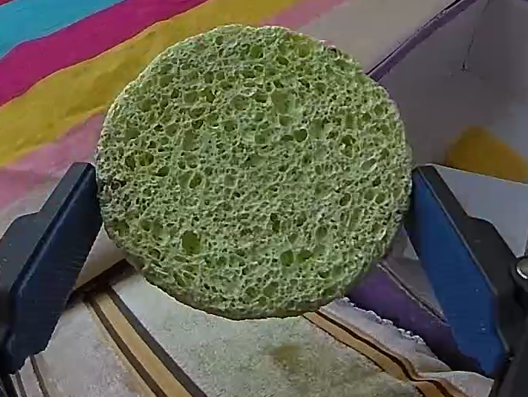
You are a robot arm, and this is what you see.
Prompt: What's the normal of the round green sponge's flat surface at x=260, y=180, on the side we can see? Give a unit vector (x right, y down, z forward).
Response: [0.00, -0.23, -0.97]

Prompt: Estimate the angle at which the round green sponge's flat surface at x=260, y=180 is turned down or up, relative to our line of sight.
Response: Up by 16 degrees

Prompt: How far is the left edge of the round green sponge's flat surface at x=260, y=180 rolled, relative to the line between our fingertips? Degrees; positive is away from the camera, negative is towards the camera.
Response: 2

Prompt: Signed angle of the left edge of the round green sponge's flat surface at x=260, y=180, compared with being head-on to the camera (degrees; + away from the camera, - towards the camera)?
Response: 0

